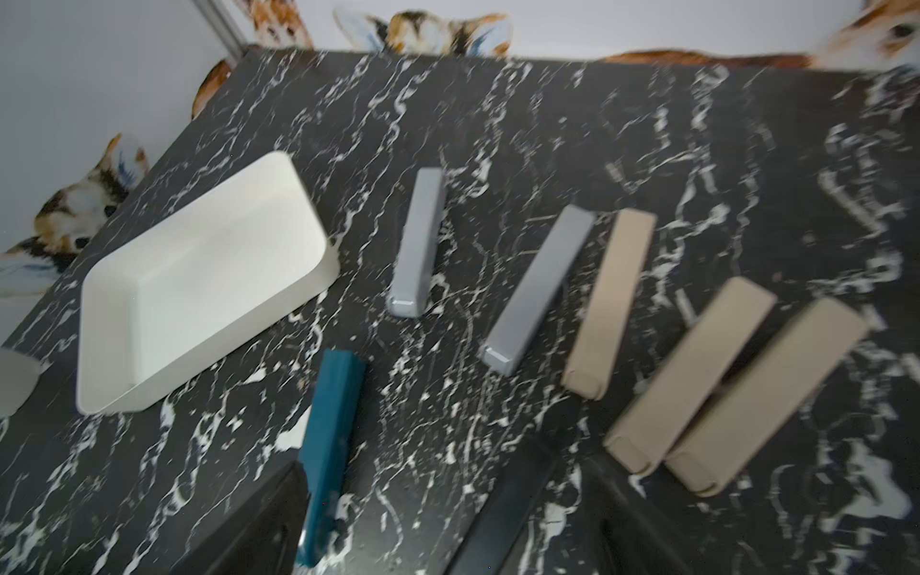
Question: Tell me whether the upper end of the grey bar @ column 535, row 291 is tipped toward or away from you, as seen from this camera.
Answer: away from me

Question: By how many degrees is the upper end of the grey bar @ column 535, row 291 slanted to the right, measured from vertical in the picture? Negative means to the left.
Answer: 30

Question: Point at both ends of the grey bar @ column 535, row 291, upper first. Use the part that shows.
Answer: column 583, row 208 and column 491, row 368

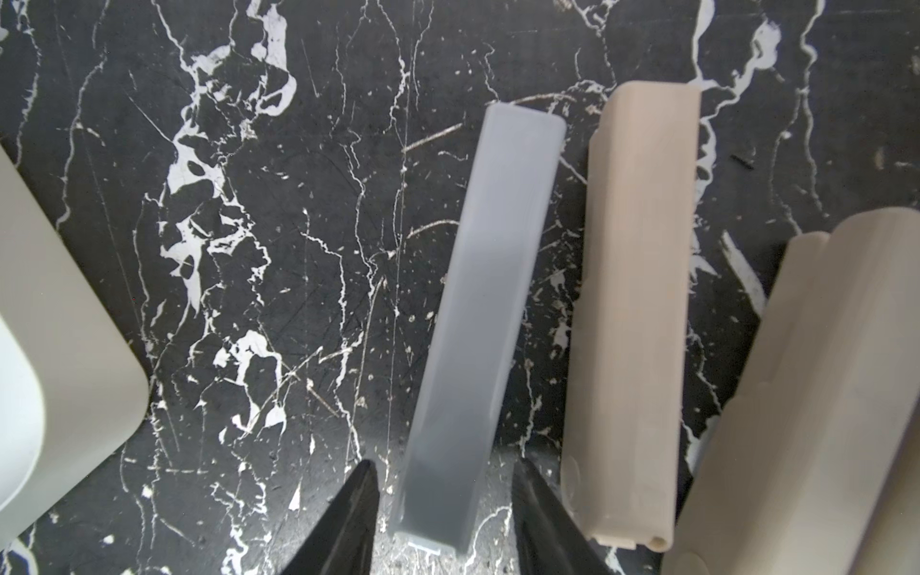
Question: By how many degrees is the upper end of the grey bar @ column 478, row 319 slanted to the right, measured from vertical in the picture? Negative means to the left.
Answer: 14

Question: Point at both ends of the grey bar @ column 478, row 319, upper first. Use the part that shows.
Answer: column 530, row 109 and column 421, row 546

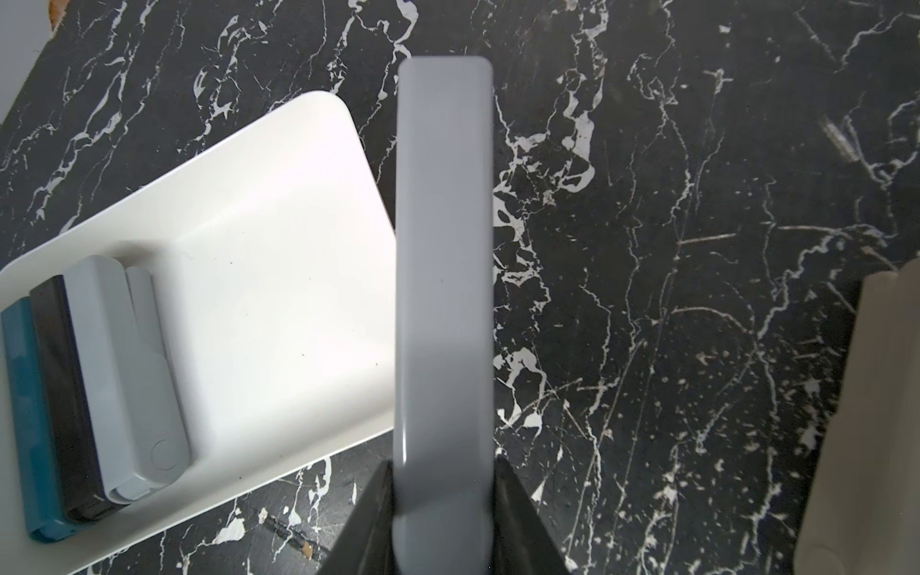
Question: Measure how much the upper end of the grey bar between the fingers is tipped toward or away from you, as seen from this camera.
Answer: 5 degrees away from me

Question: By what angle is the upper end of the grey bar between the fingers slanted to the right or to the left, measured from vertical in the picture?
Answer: 1 degree to the right

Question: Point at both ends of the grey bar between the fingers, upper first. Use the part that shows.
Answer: column 445, row 56 and column 440, row 574

